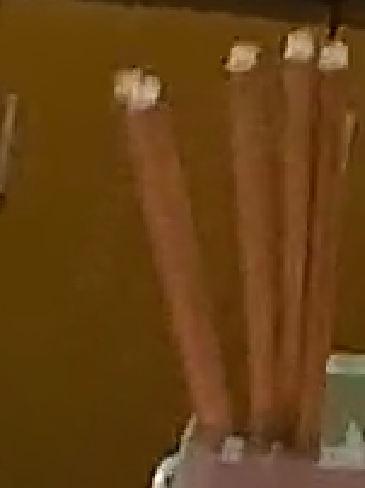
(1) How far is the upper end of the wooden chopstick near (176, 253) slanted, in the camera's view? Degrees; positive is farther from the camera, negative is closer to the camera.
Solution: -39
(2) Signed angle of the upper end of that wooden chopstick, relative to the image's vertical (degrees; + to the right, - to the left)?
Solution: -13
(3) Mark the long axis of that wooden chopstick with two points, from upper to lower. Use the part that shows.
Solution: (133, 67) and (216, 440)
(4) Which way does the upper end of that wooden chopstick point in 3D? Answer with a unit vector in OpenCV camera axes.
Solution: x=-0.17, y=-0.77, z=-0.61
